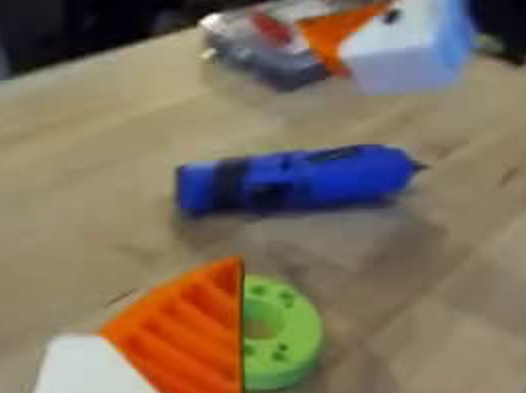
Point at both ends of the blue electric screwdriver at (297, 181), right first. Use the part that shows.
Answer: (422, 170) and (176, 191)
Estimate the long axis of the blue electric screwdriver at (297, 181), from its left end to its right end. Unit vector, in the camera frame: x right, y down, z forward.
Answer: x=0.95, y=-0.08, z=0.28
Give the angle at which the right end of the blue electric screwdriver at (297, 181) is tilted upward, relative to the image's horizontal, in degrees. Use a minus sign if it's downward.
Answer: 5
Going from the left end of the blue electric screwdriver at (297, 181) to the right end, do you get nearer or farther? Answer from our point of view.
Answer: Farther
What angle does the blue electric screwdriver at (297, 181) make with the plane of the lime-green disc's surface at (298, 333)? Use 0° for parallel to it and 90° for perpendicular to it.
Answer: 3°
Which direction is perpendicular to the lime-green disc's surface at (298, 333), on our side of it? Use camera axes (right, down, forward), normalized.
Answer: x=0.14, y=-0.82, z=-0.55
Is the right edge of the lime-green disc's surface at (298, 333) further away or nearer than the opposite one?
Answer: Further away
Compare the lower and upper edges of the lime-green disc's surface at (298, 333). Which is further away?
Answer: The upper edge
